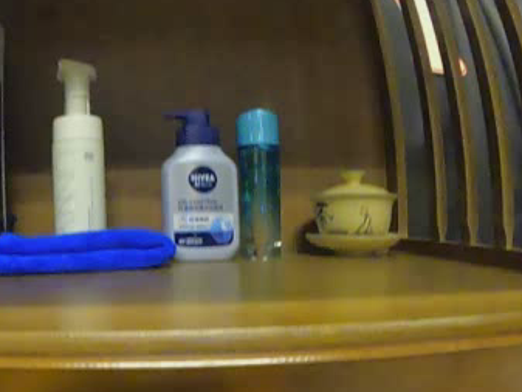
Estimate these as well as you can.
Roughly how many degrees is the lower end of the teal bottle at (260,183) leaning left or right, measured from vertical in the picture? Right by 2 degrees.
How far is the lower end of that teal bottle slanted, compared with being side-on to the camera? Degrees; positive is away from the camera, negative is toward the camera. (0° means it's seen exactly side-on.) 0
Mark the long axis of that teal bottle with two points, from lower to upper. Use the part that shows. (261,257) and (255,109)
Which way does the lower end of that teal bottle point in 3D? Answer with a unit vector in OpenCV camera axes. (0.02, 1.00, 0.04)
